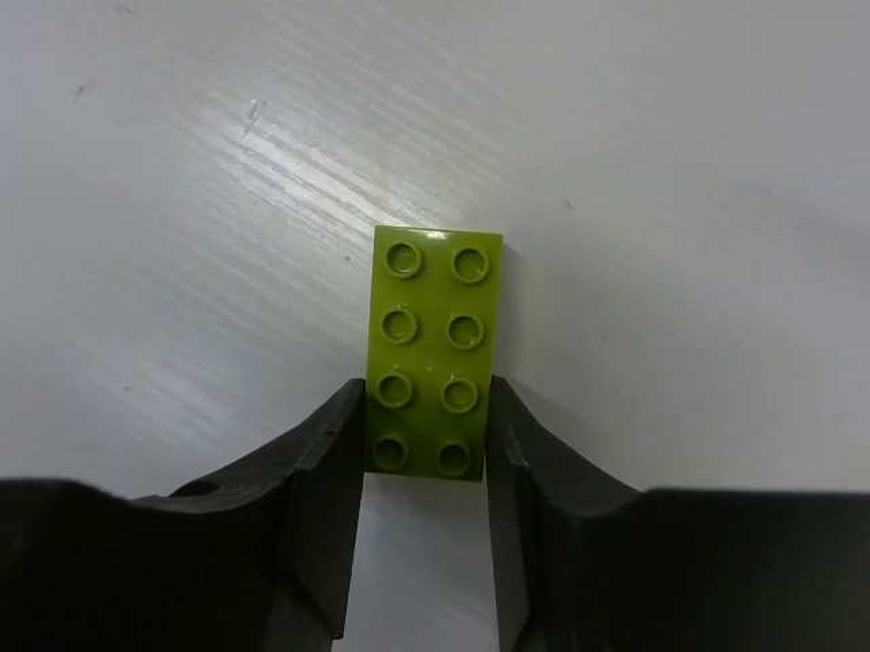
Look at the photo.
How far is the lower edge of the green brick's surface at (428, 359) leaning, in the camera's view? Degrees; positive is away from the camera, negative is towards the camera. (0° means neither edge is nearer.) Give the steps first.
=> Normal (right, down, forward): x=-0.06, y=0.06, z=-1.00
Result: 7
